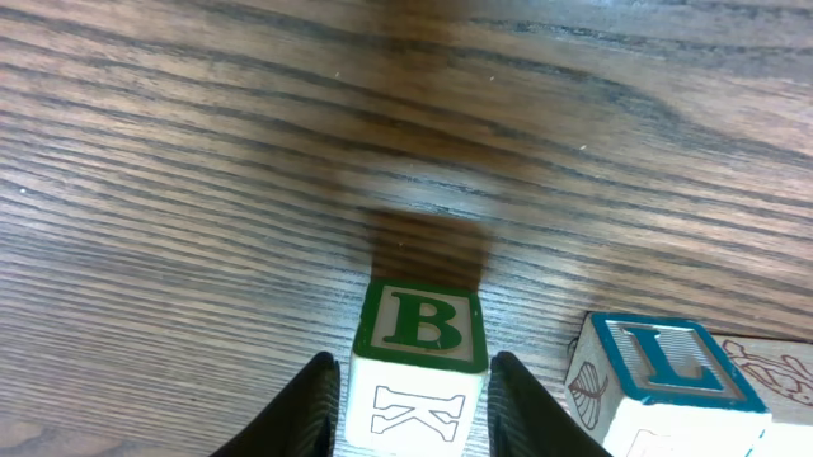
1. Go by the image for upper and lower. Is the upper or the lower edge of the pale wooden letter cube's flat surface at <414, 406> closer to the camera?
The upper edge
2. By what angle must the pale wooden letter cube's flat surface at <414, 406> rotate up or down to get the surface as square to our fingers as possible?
Turn it 6° down
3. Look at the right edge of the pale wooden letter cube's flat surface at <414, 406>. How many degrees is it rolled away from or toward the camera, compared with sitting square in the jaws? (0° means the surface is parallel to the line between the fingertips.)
3° toward the camera
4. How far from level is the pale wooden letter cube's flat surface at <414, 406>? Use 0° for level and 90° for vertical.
8°
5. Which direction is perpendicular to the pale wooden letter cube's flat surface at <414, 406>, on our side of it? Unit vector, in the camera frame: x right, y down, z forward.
(-0.06, 0.34, -0.94)
